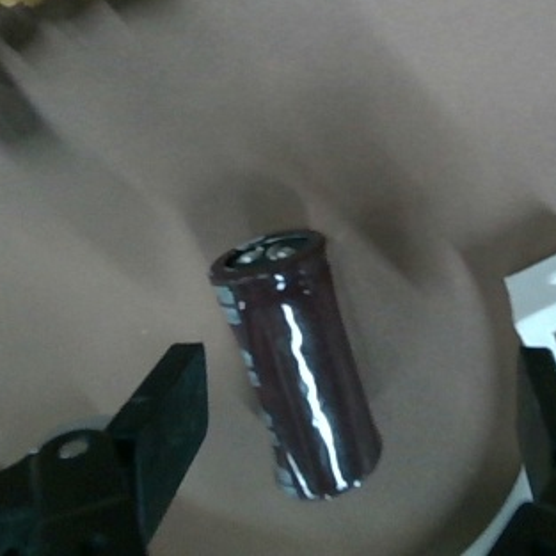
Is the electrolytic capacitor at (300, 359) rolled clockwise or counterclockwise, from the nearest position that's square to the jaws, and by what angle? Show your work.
Ends: lower (338, 494); upper (265, 235)
Axis, upper to lower (right, down, forward): (0.27, 0.91, 0.33)
Fingers: (0.18, -0.28, 0.94)
Result: Counterclockwise by 12 deg

